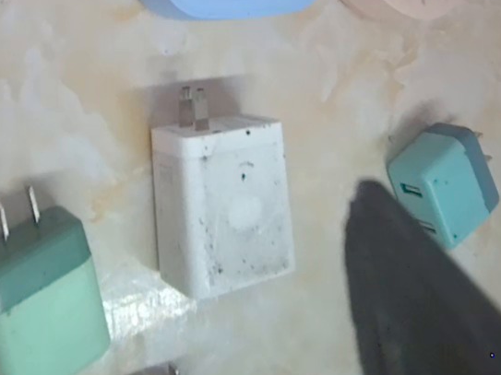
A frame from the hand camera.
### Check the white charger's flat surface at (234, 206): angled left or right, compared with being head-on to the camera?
Right.

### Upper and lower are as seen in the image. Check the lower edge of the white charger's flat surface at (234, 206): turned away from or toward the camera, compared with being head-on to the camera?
Away.

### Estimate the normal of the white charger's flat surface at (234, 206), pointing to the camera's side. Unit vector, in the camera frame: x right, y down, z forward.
x=0.60, y=0.17, z=-0.79

